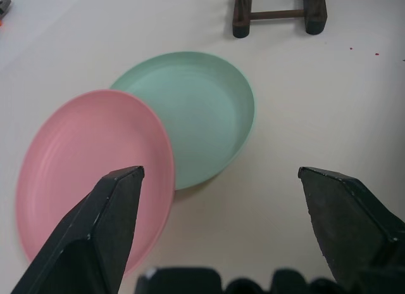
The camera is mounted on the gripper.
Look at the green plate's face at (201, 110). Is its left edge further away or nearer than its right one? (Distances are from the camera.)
further away
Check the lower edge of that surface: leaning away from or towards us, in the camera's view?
towards
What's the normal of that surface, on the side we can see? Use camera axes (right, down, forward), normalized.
x=-0.18, y=-0.47, z=-0.86
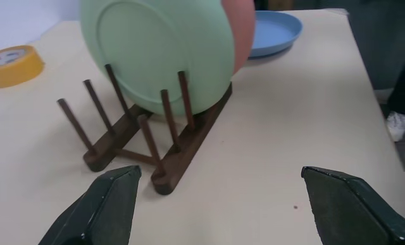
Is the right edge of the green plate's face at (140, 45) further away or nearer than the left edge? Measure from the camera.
nearer
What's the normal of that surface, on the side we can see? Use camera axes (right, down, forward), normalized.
x=-0.40, y=0.61, z=-0.68
